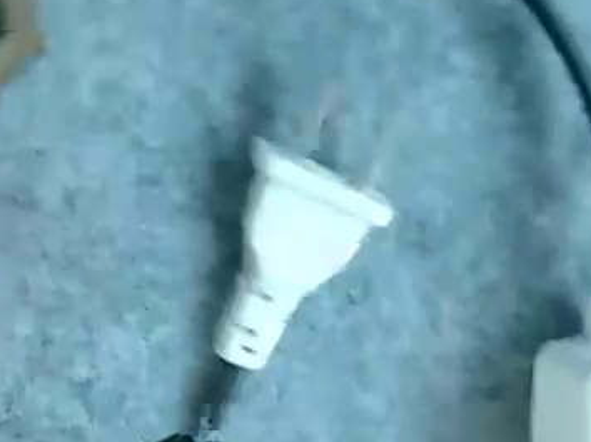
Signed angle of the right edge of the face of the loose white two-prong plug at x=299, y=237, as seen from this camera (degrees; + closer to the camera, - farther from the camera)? 6
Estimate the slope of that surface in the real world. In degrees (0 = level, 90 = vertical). 15 degrees.
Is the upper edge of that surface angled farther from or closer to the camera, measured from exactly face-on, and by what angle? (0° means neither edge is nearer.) Closer to the camera by 19 degrees.
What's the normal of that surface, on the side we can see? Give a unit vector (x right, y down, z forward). [-0.10, 0.30, -0.95]
